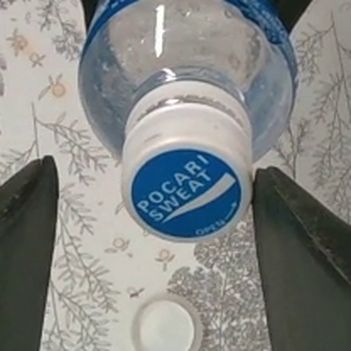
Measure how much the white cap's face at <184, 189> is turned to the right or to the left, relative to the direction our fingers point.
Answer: 0 degrees
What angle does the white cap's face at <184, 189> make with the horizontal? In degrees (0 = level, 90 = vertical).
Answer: 46 degrees
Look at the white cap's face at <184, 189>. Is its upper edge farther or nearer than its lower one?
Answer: Nearer
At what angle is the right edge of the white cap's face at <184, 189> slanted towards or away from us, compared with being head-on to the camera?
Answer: Away by 2 degrees
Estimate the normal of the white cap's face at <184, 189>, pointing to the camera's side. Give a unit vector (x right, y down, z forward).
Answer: x=0.02, y=0.52, z=-0.85
